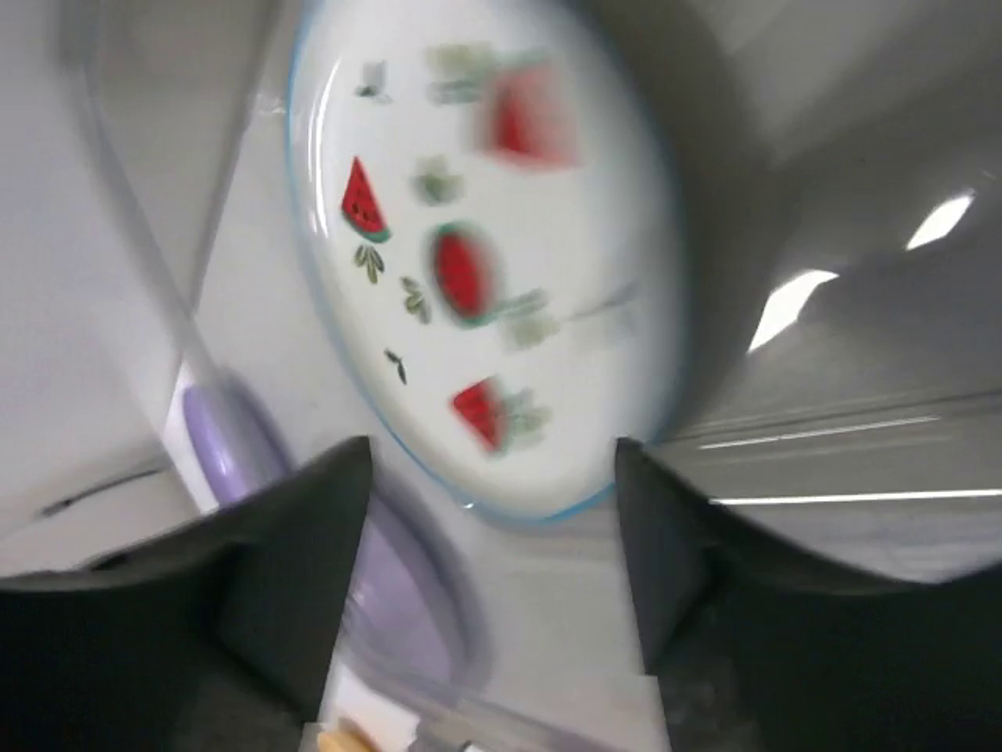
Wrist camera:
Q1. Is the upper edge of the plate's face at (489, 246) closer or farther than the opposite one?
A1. Closer

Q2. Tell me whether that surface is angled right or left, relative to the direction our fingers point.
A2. Left

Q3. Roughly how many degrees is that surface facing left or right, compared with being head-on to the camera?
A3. 45 degrees left

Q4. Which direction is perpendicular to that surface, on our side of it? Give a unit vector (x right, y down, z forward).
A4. (-0.68, 0.39, -0.62)

